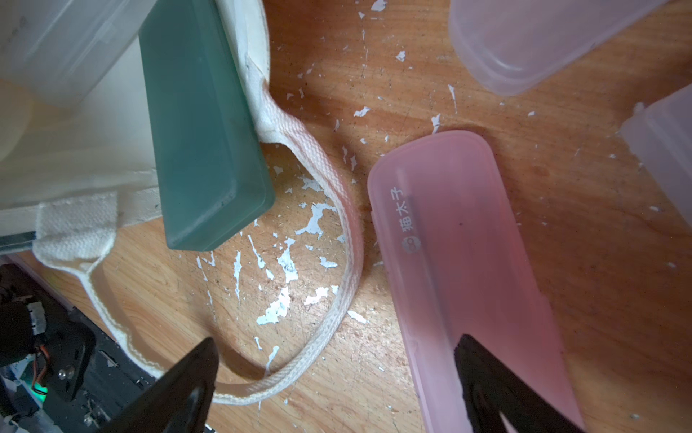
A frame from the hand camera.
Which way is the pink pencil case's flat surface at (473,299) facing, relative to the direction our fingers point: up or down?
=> Up
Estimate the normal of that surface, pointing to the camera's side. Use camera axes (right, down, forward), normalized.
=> [-0.22, -0.07, -0.97]
